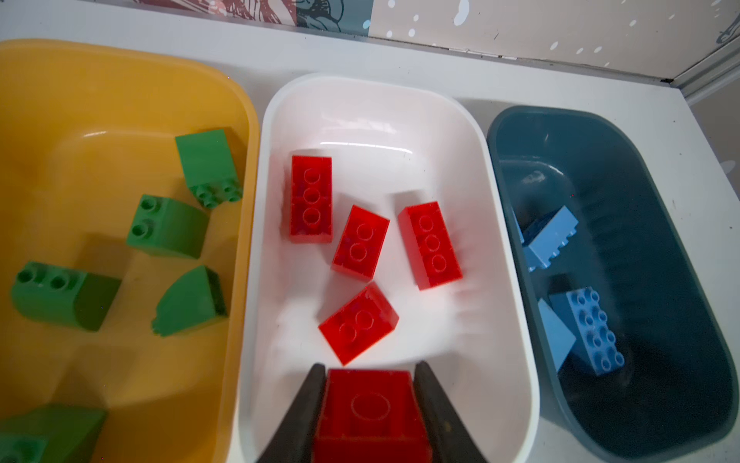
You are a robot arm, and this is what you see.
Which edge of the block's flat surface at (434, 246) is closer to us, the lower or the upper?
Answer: Lower
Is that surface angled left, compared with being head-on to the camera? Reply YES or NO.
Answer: NO
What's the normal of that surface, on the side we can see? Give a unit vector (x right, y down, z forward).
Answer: (0.13, -0.25, -0.96)
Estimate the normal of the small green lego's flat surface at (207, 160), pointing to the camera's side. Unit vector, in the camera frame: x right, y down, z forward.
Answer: (0.22, -0.29, -0.93)
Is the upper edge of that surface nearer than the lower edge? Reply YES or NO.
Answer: NO
